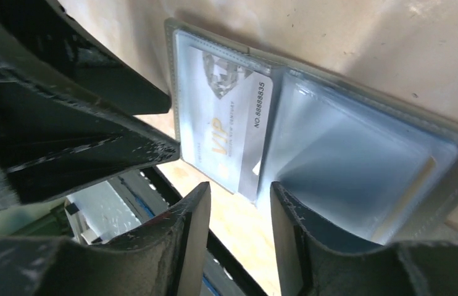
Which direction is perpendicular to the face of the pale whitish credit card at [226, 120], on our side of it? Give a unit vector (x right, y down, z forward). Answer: [-0.62, 0.48, -0.62]
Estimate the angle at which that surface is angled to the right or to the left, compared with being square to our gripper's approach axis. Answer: left by 36 degrees
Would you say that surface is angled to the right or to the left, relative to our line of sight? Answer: left
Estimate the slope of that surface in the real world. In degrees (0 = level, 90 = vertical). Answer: 3 degrees
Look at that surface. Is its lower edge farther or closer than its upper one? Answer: farther
